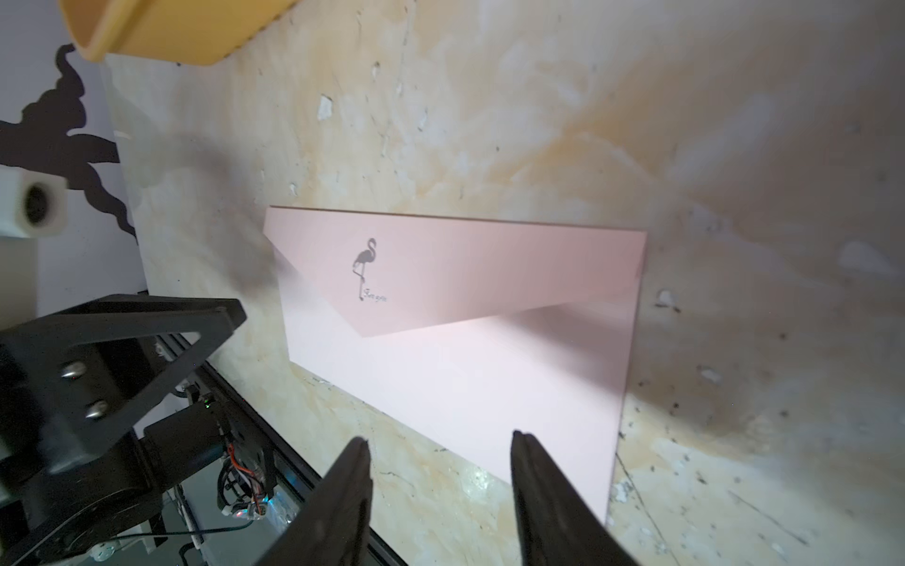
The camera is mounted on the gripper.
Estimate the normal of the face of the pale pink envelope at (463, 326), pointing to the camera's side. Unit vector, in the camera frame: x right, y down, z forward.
x=-0.55, y=0.24, z=-0.80
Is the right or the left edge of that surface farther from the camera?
left
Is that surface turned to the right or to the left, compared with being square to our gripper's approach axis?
left
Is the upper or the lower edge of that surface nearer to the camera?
upper
